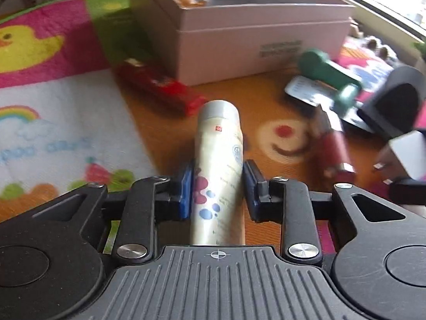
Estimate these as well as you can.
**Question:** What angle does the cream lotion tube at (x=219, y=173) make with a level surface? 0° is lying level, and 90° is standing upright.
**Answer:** 5°

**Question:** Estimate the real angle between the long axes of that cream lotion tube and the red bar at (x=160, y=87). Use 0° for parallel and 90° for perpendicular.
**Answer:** 54°

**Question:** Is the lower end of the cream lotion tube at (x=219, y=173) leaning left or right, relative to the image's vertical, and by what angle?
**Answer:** 1° left

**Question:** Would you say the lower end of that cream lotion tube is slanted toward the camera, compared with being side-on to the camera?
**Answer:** yep

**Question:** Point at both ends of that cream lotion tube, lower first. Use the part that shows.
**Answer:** (x=218, y=245) and (x=219, y=100)

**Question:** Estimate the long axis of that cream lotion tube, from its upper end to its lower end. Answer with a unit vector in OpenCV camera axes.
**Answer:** [-0.02, 0.81, -0.59]

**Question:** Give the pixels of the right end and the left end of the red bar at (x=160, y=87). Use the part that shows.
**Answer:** (x=201, y=110) and (x=118, y=63)

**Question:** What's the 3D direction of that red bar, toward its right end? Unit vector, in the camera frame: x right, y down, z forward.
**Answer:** [0.80, 0.49, -0.35]

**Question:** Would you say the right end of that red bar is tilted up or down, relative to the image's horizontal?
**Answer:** down

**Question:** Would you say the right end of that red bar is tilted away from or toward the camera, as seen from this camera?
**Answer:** toward the camera

